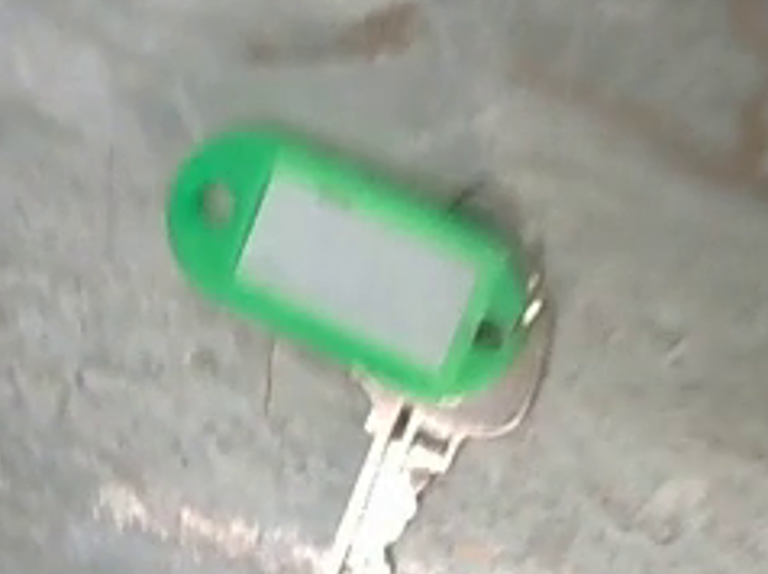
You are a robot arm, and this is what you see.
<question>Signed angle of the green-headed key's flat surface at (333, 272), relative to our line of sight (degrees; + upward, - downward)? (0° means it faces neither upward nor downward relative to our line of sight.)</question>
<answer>-3</answer>
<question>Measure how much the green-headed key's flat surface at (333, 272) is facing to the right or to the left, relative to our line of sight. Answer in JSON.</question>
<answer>{"direction": "left", "degrees": 24}</answer>
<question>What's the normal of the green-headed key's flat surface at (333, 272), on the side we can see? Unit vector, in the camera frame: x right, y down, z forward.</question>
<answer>(-0.37, 0.06, -0.93)</answer>
